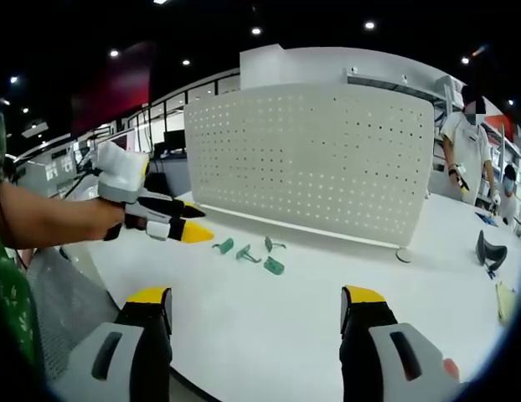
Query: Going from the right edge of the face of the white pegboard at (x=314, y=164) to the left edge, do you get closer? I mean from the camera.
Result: No
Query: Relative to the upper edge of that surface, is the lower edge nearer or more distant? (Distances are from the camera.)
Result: More distant
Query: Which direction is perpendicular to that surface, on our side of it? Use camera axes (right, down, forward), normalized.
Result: (-0.45, 0.35, -0.82)
